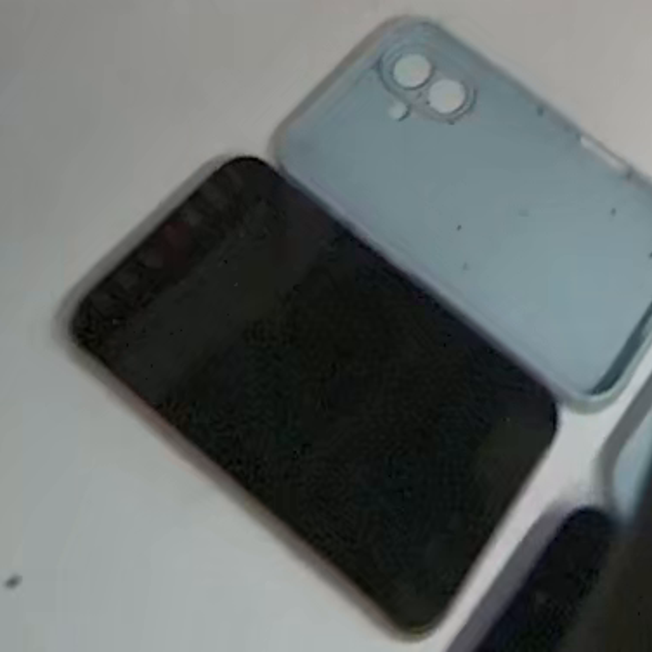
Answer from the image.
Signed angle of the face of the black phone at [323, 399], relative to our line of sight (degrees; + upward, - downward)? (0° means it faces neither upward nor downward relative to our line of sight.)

24

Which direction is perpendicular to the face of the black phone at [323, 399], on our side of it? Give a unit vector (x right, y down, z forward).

(0.03, -0.44, -0.90)

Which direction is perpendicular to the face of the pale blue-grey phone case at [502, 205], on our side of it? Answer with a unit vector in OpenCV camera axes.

(0.03, -0.45, -0.89)

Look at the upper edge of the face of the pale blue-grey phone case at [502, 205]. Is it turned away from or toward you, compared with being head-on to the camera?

away from me

